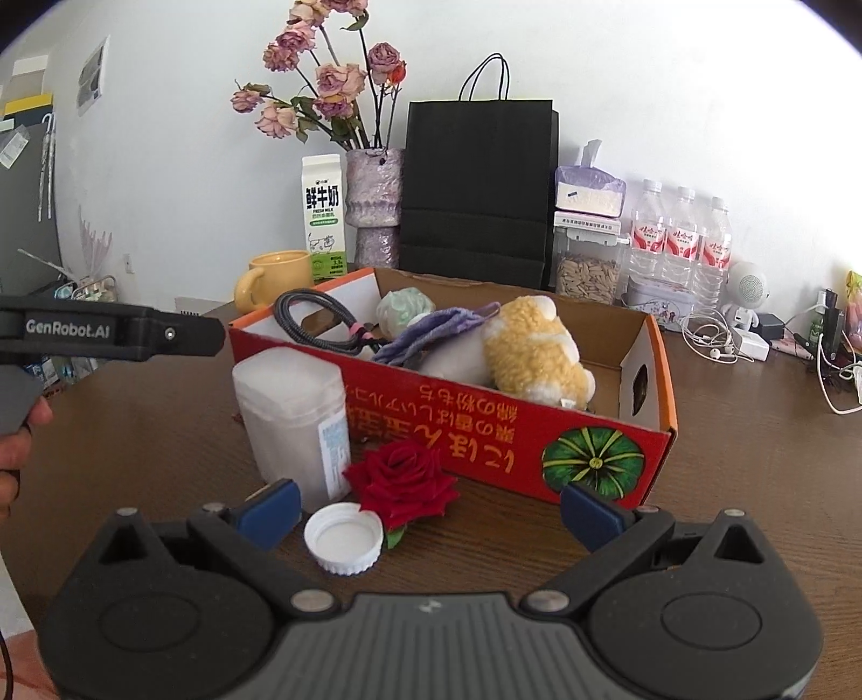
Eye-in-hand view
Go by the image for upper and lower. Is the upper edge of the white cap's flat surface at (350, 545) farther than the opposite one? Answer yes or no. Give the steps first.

Normal (right, down, forward): [0.00, -0.87, -0.50]
Result: Yes.

